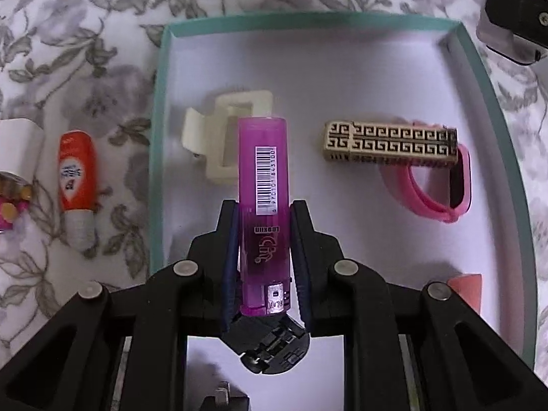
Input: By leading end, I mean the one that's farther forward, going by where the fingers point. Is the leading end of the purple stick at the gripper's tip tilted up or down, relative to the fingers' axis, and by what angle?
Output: 64° up
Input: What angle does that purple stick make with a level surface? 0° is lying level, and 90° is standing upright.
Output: 12°
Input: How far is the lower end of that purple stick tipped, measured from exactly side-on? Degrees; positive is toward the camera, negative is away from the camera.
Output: -6
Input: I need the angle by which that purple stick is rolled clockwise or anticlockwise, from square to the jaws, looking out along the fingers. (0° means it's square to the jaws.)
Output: 2° anticlockwise
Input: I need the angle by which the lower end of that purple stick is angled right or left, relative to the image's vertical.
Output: 1° right
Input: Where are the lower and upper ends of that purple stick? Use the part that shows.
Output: (266, 315) and (262, 116)
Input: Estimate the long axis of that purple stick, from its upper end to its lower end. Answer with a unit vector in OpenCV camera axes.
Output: [0.02, 1.00, 0.05]
